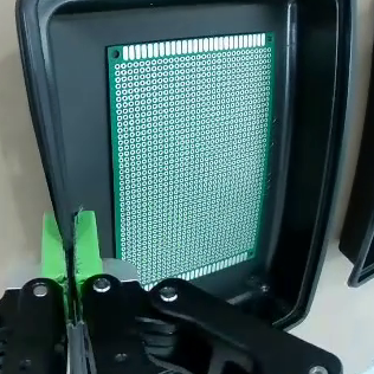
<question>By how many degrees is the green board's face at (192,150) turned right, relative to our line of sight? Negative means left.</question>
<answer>33</answer>
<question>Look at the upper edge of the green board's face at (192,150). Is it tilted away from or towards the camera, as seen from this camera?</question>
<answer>towards</answer>
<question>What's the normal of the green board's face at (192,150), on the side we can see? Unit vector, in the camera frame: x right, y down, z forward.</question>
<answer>x=0.50, y=0.40, z=-0.77</answer>
